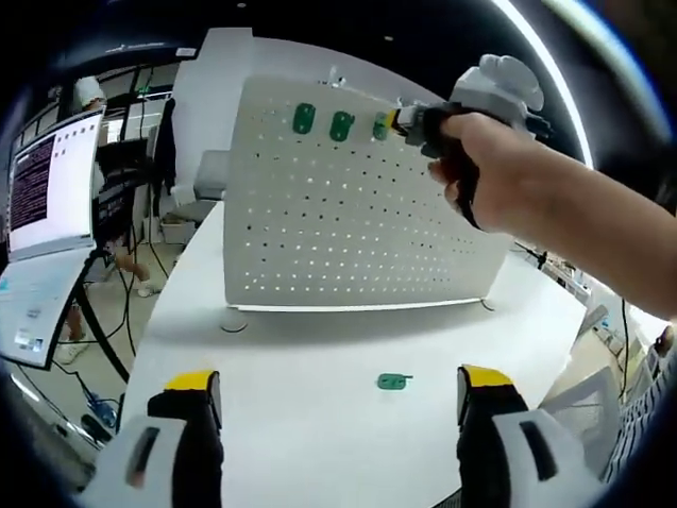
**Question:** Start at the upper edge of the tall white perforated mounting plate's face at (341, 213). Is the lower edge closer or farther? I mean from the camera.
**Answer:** Farther

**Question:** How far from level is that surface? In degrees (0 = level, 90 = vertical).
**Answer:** 90 degrees

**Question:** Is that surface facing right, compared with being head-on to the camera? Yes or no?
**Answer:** Yes

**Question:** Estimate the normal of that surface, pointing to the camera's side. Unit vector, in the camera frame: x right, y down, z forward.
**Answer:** (0.29, 0.45, -0.85)

